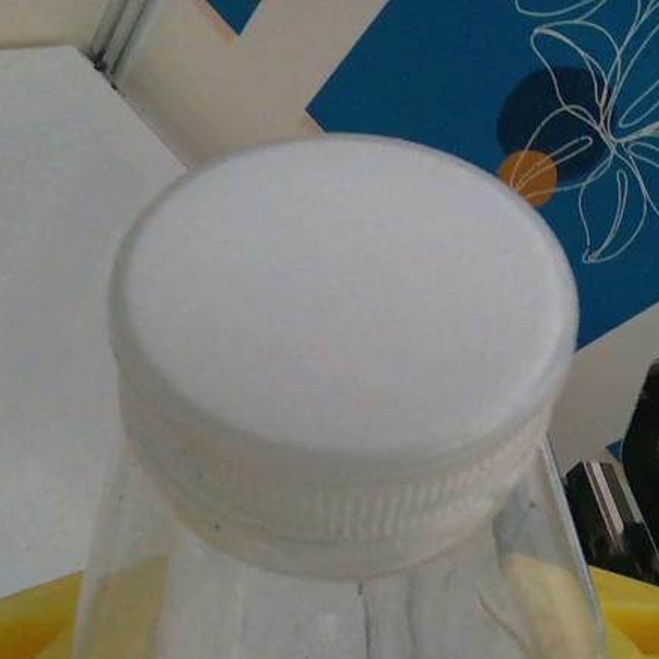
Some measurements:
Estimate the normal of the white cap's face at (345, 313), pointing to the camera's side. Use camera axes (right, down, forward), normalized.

[0.08, -0.57, -0.82]

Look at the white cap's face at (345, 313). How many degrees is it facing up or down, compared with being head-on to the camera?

Up by 36°.

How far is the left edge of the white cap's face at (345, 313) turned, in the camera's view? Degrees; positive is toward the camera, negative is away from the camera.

7

